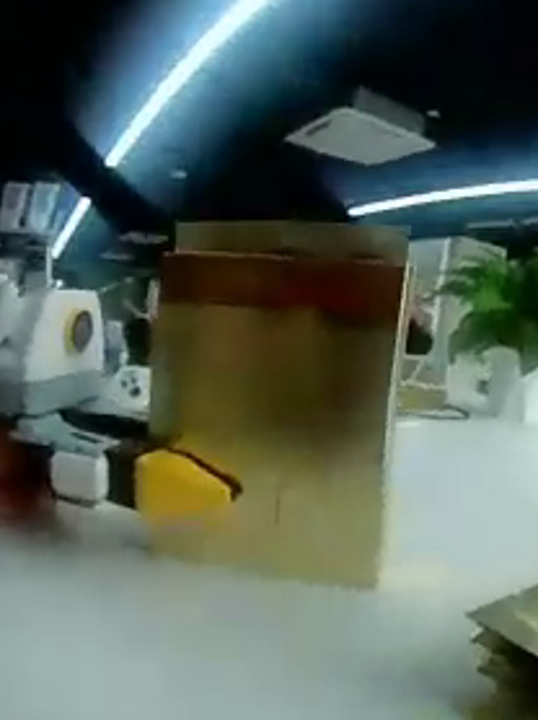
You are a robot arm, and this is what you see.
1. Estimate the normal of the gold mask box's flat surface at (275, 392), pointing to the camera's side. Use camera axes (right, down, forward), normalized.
(-0.35, 0.04, -0.94)
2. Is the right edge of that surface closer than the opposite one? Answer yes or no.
Yes.
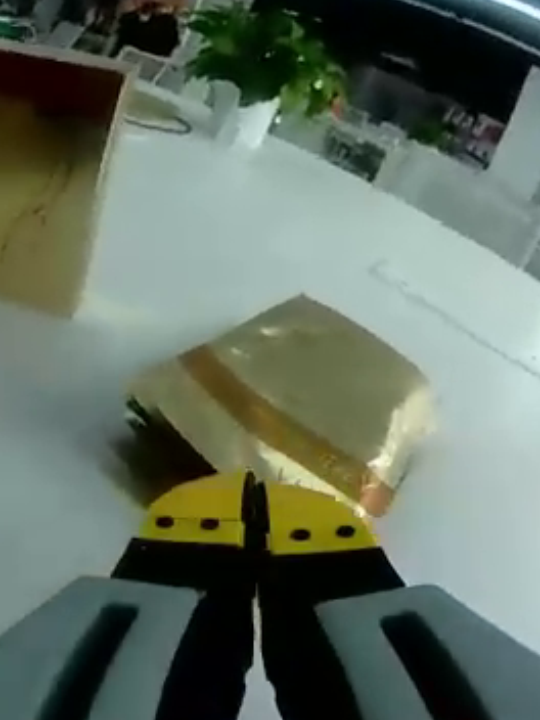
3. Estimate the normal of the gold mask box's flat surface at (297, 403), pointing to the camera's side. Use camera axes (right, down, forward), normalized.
(0.34, -0.71, -0.61)
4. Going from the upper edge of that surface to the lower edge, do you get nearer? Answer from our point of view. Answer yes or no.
Yes.
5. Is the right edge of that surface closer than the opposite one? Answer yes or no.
No.
